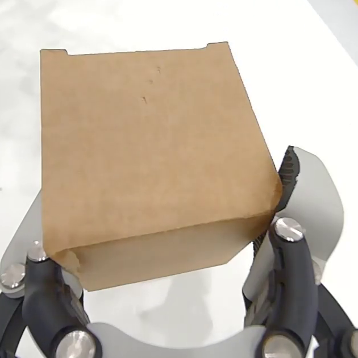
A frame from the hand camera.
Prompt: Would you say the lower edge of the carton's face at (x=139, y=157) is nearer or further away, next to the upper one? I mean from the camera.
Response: nearer

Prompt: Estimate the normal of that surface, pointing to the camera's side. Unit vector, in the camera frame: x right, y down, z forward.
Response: [0.11, -0.38, -0.92]

